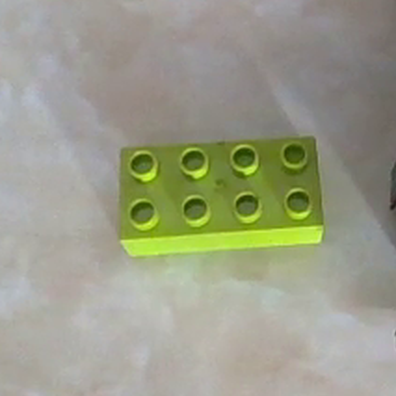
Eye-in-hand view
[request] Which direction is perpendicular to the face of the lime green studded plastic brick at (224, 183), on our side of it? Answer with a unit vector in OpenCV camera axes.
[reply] x=-0.09, y=-0.29, z=-0.95
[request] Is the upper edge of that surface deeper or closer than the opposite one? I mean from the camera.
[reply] deeper
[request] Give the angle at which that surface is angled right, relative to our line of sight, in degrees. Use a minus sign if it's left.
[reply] -4
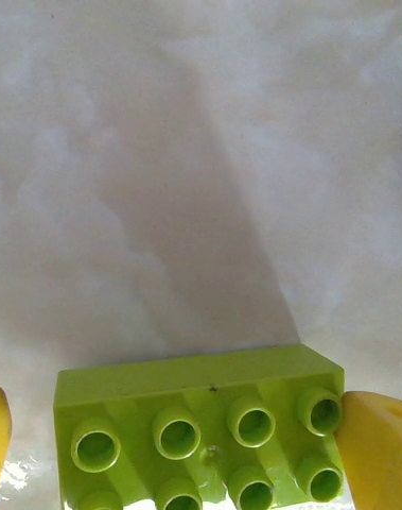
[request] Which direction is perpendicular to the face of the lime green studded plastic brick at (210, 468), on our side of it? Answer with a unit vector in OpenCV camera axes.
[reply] x=0.21, y=0.09, z=-0.97
